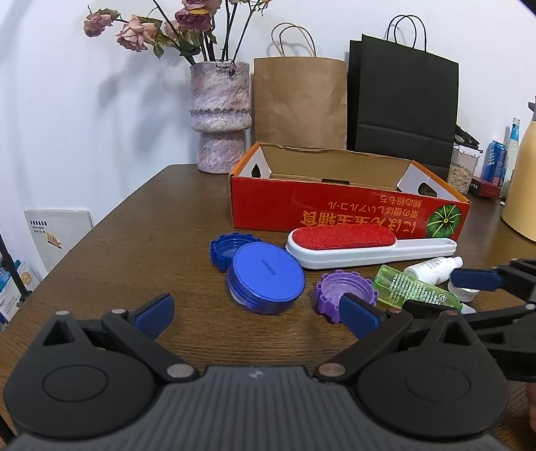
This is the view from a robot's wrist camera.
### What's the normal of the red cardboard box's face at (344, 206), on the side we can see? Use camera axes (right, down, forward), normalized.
(-0.10, 0.51, -0.85)

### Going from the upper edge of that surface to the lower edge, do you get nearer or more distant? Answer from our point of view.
More distant.

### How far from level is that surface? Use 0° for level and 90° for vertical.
88 degrees.

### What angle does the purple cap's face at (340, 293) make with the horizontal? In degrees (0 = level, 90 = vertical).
2 degrees.

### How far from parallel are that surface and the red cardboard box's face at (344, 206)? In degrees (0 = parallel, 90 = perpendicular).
90 degrees.

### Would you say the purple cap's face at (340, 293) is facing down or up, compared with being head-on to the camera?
Up.

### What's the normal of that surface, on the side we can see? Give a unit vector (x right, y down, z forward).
(0.02, -0.86, -0.51)

